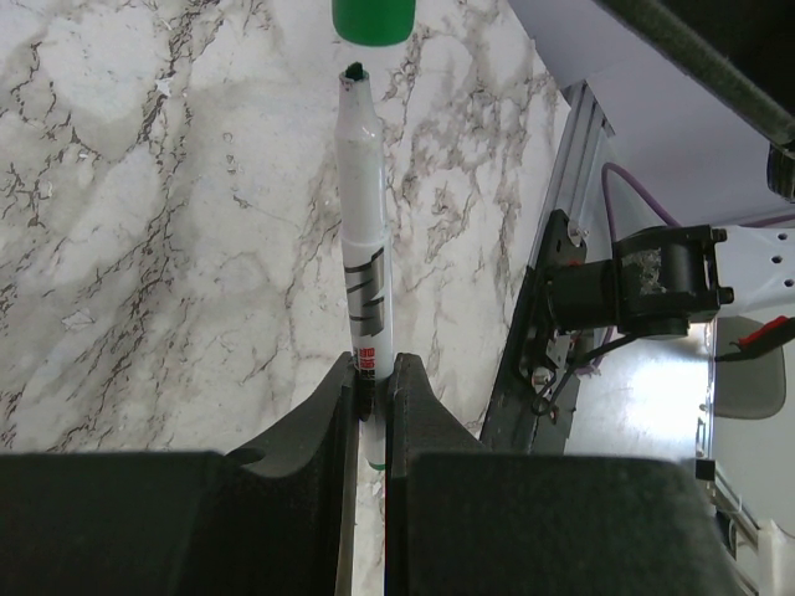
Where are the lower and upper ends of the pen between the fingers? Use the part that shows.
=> (378, 469) and (357, 62)
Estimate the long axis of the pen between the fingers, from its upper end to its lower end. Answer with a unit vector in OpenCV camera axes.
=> [0.00, 0.74, 0.68]
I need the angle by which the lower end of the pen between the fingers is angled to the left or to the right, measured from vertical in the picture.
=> to the right by 3°
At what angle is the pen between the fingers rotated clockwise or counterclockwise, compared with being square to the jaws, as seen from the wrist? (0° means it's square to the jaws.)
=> 0°
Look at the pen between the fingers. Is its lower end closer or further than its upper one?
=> further
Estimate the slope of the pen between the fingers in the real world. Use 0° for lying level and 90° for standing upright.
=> 35°
